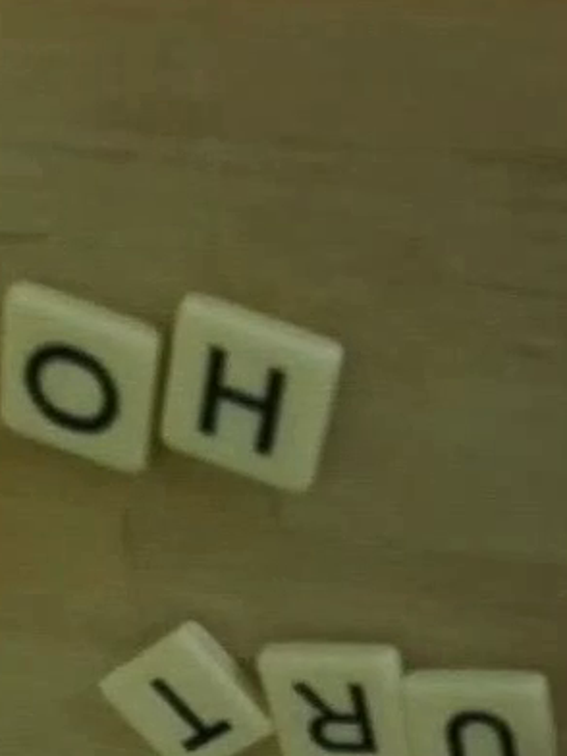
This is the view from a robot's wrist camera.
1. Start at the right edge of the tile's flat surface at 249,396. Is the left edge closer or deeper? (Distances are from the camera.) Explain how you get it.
Normal (right, down, forward): [-0.35, 0.39, -0.85]
Result: Deeper.
